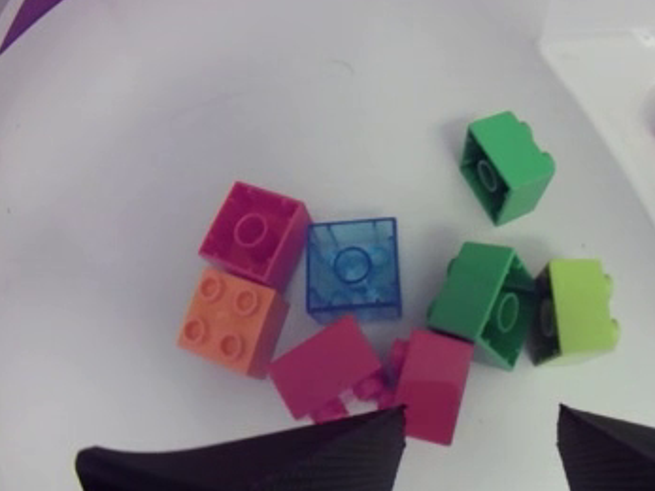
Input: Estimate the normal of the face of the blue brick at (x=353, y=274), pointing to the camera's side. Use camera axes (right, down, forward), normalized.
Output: [-0.24, -0.37, -0.89]
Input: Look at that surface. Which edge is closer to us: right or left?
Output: The right edge.
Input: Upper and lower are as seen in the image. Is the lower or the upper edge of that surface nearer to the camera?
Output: The lower edge.
